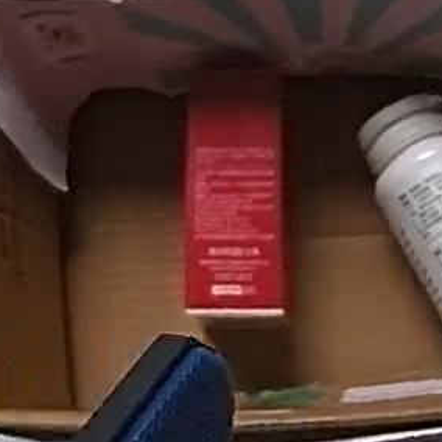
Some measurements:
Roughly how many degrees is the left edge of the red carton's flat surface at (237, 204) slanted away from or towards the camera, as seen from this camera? 8 degrees away from the camera
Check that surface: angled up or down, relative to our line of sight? up
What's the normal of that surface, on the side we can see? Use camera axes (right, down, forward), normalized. (-0.15, -0.25, -0.96)
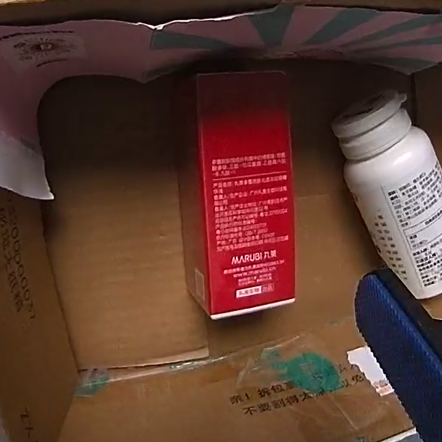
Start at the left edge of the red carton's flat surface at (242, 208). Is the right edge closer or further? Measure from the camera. further
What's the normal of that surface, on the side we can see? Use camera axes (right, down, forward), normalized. (0.32, 0.18, -0.93)
